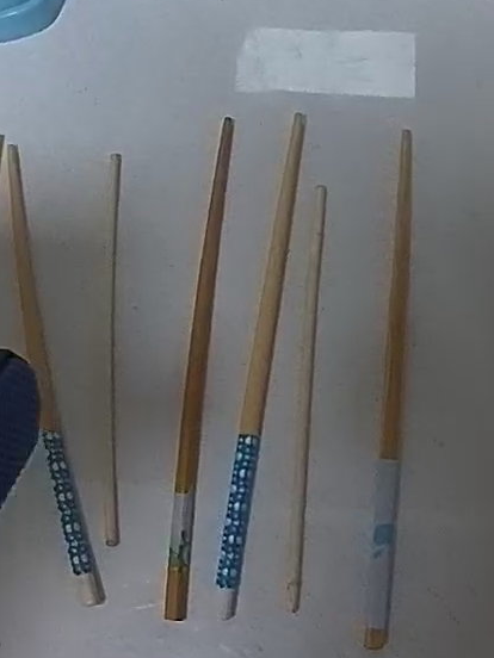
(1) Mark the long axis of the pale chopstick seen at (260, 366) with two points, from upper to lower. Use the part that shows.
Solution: (301, 112) and (223, 617)
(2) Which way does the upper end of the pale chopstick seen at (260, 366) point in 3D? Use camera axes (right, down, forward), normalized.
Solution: [0.16, -0.94, 0.30]
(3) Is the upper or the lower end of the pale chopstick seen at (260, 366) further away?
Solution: The upper end
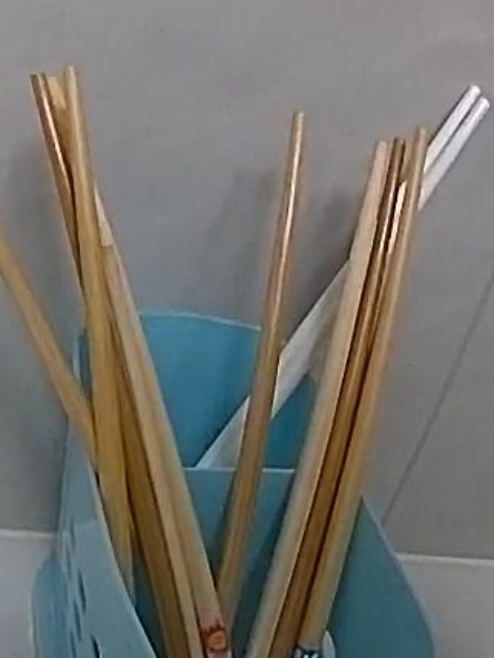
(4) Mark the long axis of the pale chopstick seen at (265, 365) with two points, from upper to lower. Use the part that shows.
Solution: (297, 112) and (221, 617)
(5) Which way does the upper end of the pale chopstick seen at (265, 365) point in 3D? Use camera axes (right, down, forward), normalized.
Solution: [0.15, -0.98, 0.14]
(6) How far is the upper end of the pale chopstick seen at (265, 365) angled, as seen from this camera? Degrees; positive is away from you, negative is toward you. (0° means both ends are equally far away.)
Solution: 6
